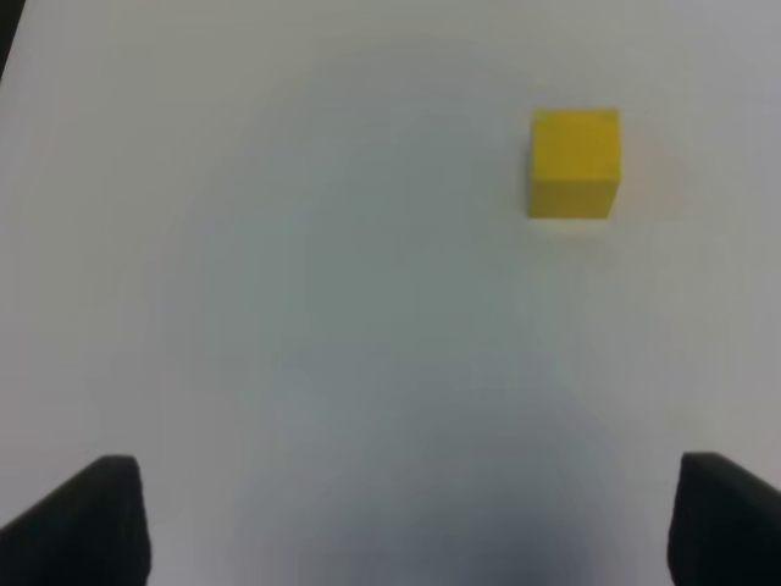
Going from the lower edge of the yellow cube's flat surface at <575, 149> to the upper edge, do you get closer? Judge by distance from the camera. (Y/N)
N
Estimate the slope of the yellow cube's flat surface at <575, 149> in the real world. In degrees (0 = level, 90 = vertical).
5°.
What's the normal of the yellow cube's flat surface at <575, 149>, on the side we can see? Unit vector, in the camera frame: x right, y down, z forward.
(-0.13, -0.34, -0.93)
